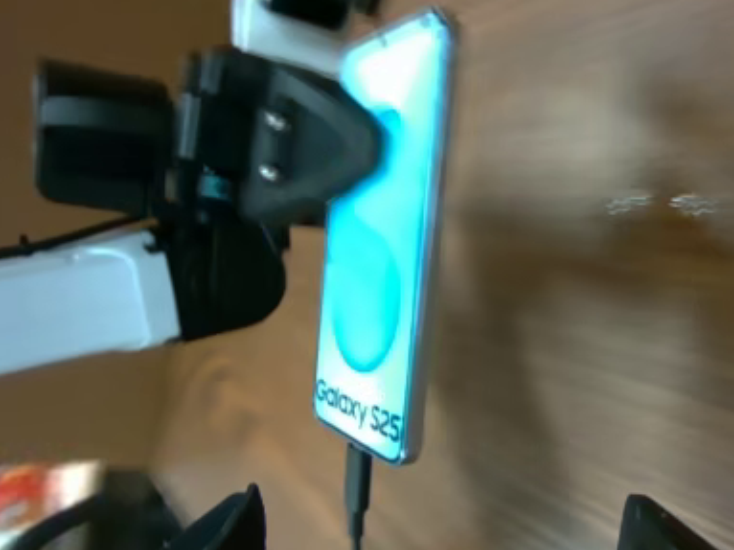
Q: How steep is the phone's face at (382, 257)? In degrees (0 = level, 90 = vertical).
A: 6°.
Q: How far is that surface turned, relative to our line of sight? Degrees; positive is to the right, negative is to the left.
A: -58
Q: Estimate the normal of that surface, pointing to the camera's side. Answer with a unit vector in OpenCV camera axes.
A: x=-0.86, y=-0.05, z=-0.51
